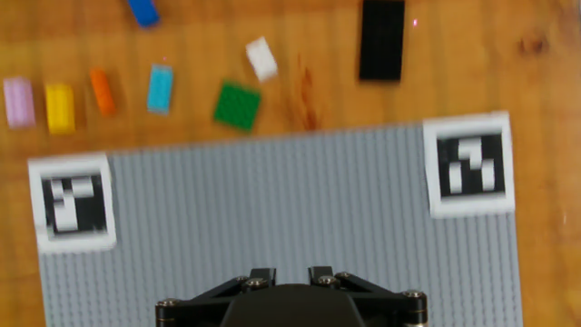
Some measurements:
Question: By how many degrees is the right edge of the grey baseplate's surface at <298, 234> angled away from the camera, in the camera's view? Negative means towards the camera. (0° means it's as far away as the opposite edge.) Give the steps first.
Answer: Normal (right, down, forward): (-0.05, 0.02, -1.00)
Result: -2

